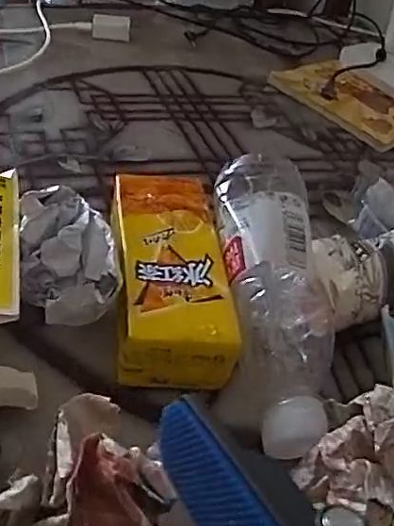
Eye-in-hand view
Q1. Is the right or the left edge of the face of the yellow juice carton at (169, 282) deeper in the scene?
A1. right

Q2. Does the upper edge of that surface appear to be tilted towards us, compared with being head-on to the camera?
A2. no

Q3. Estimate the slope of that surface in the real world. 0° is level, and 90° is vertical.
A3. 1 degree

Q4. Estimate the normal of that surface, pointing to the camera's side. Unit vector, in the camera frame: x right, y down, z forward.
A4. [0.22, -0.74, -0.64]

